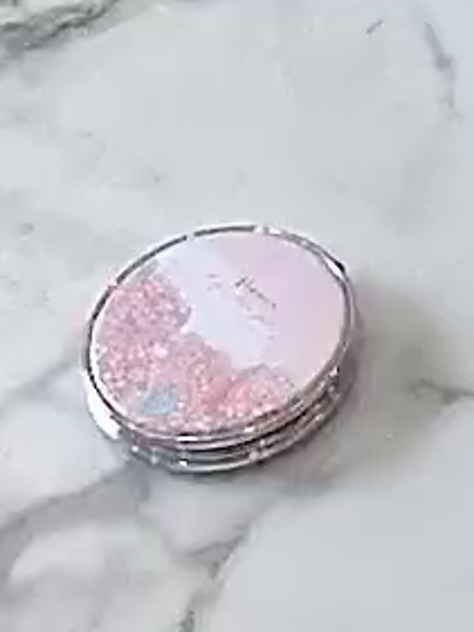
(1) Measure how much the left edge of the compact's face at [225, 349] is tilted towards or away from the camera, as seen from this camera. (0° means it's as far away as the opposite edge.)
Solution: Away from the camera by 9°
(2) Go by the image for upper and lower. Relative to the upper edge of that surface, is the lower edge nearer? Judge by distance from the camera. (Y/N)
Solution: Y
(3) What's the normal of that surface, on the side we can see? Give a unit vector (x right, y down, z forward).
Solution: x=-0.10, y=-0.72, z=-0.69
